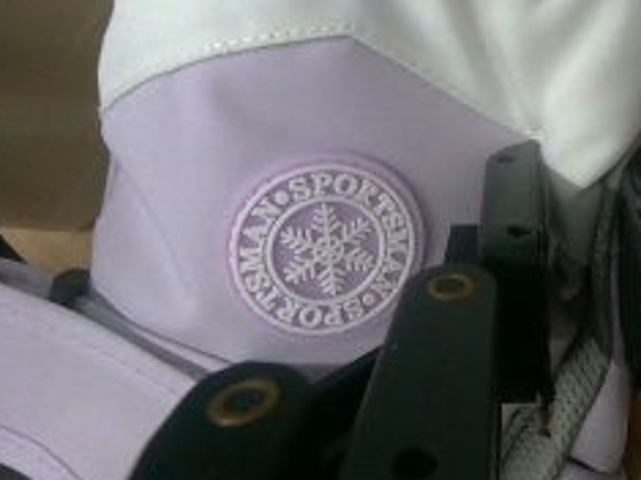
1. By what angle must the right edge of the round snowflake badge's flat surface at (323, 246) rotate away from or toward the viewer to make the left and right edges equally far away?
turn it 8° away from the viewer
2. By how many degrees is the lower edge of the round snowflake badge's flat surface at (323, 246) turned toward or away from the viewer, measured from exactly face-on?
15° away
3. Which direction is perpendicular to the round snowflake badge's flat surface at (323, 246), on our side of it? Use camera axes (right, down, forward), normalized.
[-0.14, 0.24, -0.96]
